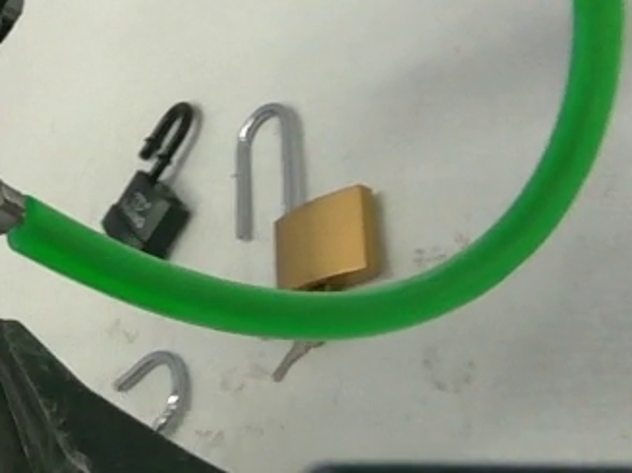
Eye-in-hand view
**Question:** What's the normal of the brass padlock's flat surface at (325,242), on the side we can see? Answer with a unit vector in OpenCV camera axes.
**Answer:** x=-0.68, y=-0.27, z=-0.68

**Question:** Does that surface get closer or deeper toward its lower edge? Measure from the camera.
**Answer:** closer

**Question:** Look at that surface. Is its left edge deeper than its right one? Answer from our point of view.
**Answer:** yes

